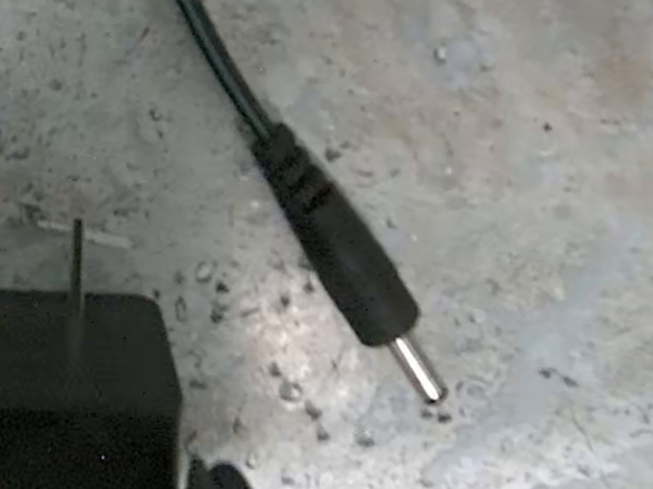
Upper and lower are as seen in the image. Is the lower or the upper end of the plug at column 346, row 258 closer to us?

upper

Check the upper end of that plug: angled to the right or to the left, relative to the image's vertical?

left

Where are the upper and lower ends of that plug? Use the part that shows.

column 264, row 129 and column 437, row 402

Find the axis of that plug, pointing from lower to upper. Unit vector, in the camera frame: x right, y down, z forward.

x=-0.47, y=-0.74, z=-0.47

